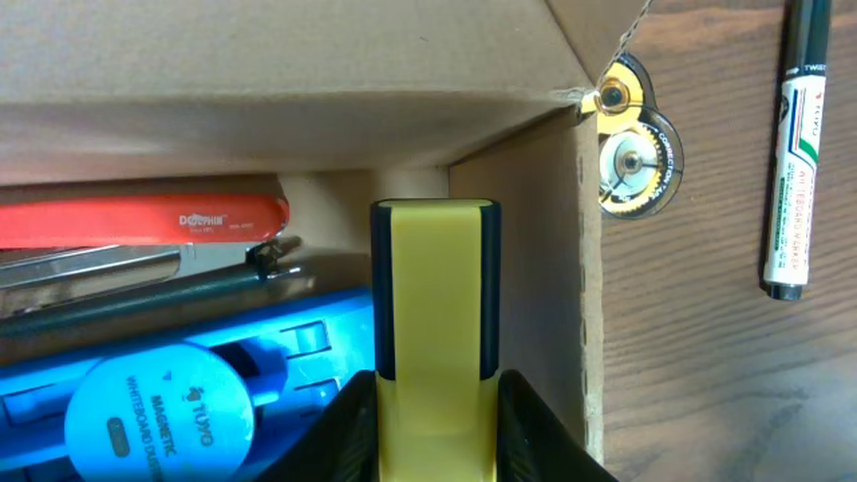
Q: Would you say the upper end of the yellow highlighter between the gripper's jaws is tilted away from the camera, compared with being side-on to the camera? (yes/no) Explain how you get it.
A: Ends: upper (436, 199); lower (437, 481)
Axis, lower to upper (right, down, forward): (0.00, -1.00, -0.10)
Result: no
